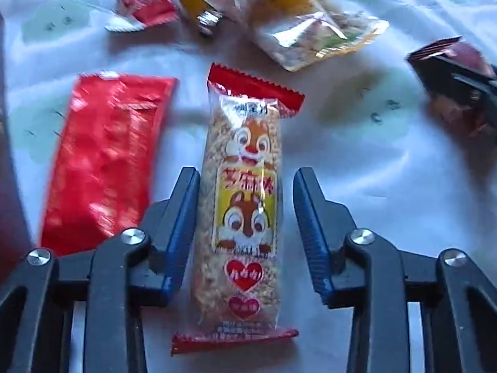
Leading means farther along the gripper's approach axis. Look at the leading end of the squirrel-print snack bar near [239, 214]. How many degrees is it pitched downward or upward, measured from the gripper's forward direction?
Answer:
upward by 37°
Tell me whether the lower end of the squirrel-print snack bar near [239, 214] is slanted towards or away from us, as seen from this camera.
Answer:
towards us
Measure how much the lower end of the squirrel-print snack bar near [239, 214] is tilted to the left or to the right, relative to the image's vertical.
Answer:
to the left by 3°
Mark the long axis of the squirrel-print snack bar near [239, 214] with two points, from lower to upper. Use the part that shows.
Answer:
[230, 359] and [248, 66]
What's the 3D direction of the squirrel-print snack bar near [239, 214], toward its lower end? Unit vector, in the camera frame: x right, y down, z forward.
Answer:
[-0.05, 0.94, -0.35]
